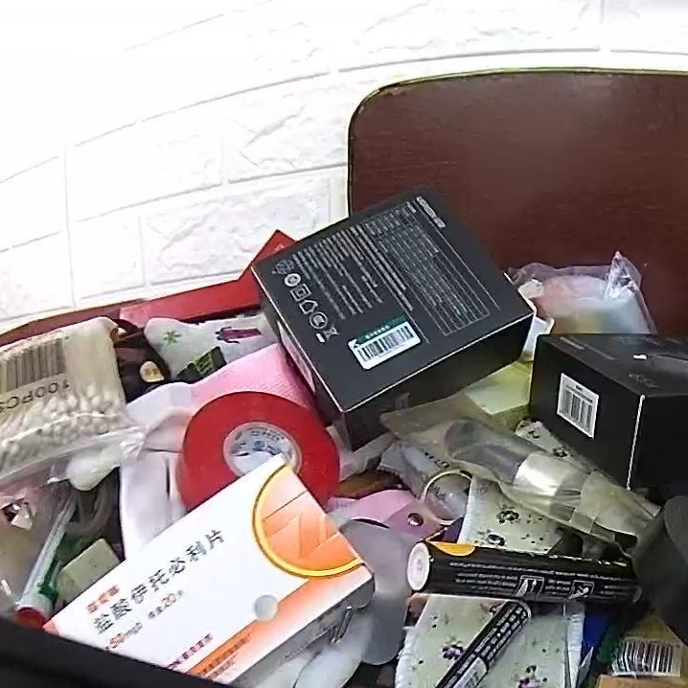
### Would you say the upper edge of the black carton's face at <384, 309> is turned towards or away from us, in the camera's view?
away from us

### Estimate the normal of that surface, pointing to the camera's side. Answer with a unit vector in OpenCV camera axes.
x=-0.09, y=-0.53, z=-0.84

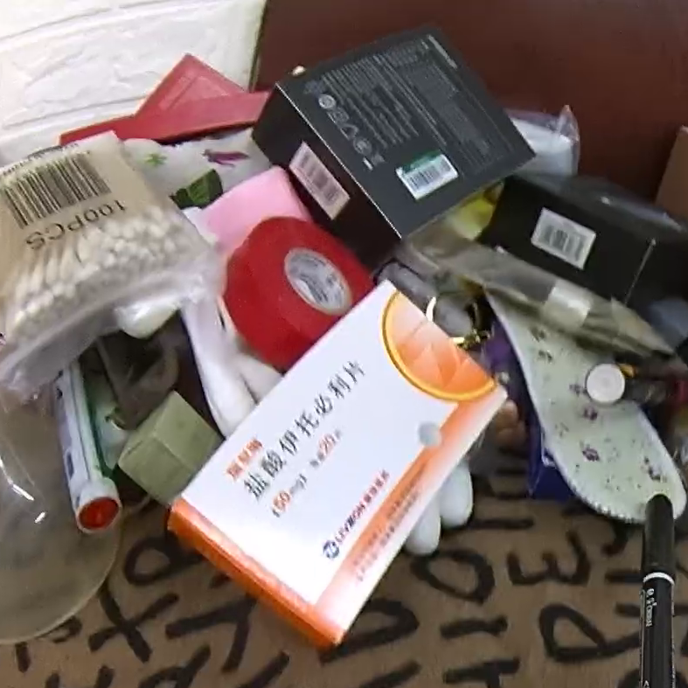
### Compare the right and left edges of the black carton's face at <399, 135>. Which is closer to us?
the left edge

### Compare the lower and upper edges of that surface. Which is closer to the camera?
the lower edge

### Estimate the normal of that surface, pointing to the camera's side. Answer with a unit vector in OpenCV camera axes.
x=0.33, y=-0.30, z=-0.89

